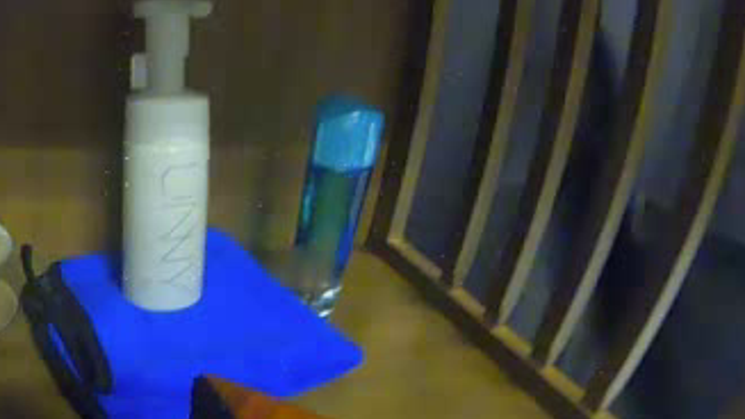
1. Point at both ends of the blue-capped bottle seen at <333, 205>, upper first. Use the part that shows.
<356, 100> and <304, 309>
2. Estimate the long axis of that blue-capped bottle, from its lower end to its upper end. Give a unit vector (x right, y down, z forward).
x=0.20, y=-0.83, z=-0.53
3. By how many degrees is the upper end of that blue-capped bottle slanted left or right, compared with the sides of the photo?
Right by 14 deg.
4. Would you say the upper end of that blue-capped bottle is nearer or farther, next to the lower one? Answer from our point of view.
Nearer.
